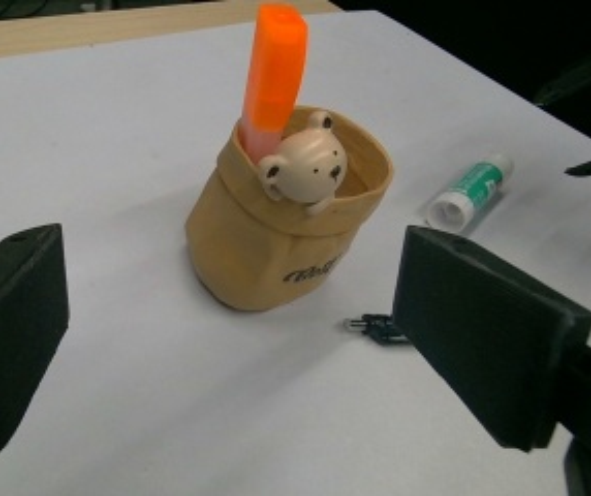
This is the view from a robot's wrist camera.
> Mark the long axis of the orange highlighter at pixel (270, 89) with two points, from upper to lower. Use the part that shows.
(289, 5) and (253, 164)
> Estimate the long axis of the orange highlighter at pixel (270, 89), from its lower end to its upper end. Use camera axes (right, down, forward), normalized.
x=0.25, y=-0.69, z=-0.68
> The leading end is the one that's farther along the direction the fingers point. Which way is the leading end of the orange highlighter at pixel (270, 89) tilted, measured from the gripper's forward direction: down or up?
Down.
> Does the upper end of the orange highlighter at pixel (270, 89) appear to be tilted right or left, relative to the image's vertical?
Right.
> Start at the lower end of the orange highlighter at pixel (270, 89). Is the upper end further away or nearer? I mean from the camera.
Nearer.
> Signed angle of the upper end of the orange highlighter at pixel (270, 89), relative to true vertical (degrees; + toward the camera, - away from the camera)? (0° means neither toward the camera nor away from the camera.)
-2
